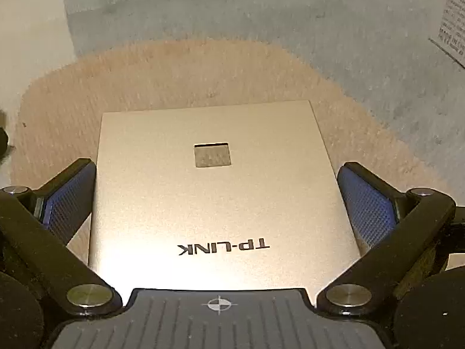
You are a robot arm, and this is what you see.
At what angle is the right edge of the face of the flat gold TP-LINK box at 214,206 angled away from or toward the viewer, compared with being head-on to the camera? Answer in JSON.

{"direction": "none", "degrees": 0}

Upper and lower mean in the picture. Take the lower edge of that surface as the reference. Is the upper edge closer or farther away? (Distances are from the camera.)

Farther away

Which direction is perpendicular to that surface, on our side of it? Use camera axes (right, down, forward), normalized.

(0.02, -0.57, -0.82)

